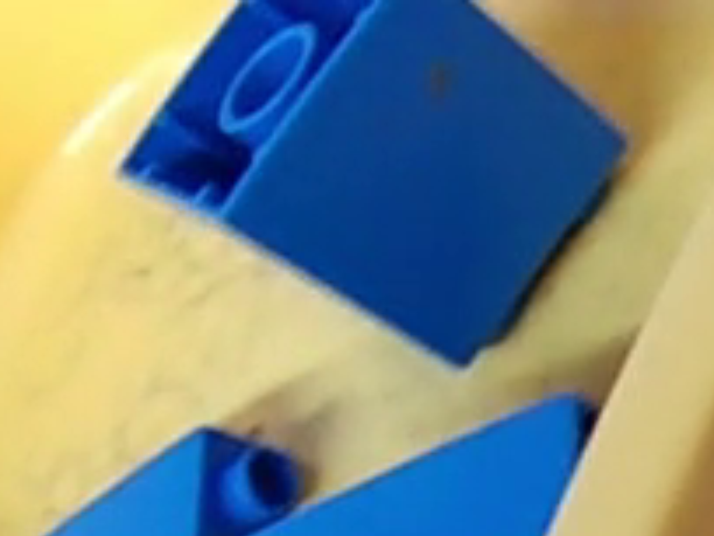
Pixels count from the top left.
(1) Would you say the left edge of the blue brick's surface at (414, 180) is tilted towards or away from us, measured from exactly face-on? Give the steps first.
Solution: Normal (right, down, forward): (0.49, 0.30, -0.82)
Result: Towards
